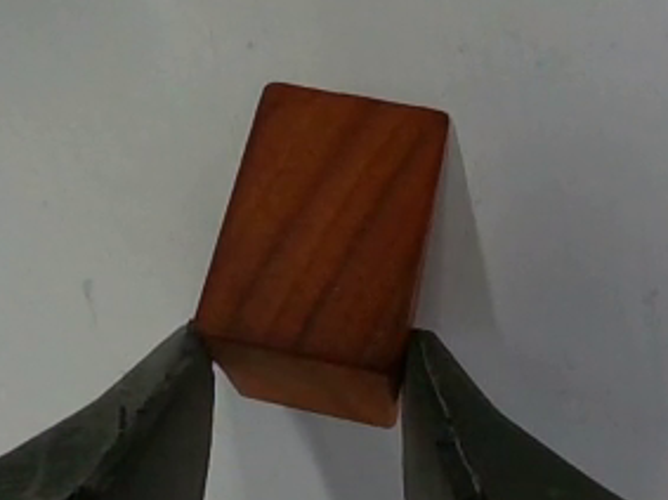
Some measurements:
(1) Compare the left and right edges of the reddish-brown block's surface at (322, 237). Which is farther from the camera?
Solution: the left edge
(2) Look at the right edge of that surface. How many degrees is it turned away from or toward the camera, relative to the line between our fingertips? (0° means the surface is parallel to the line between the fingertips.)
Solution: toward the camera by 7 degrees
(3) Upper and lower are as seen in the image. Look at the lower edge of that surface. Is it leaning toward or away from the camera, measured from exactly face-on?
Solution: toward the camera
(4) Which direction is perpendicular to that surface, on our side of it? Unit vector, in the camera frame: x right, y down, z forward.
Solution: [-0.13, -0.20, -0.97]
